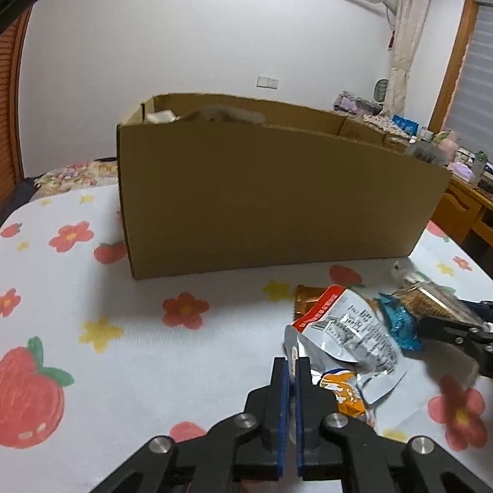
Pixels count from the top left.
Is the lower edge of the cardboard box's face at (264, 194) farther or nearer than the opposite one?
farther
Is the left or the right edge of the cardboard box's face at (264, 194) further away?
right
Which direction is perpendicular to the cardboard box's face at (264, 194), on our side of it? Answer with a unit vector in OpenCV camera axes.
x=0.25, y=0.61, z=-0.75
